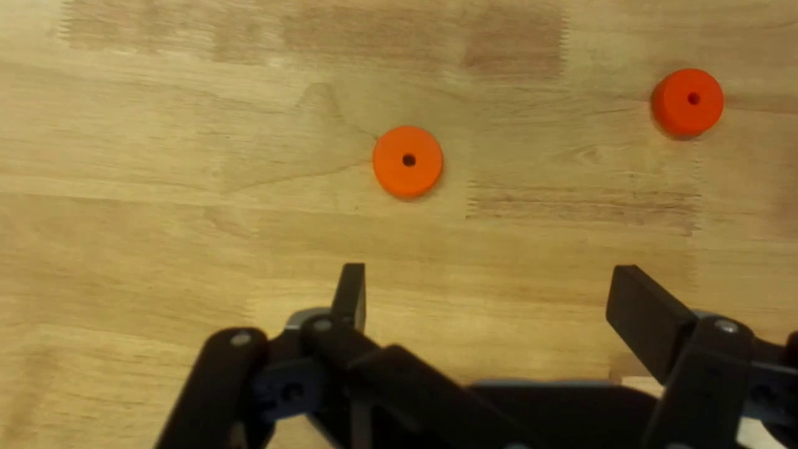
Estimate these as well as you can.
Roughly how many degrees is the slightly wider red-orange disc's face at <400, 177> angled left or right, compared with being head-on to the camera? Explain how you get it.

Normal (right, down, forward): x=0.00, y=-0.04, z=-1.00
Result: 0°.

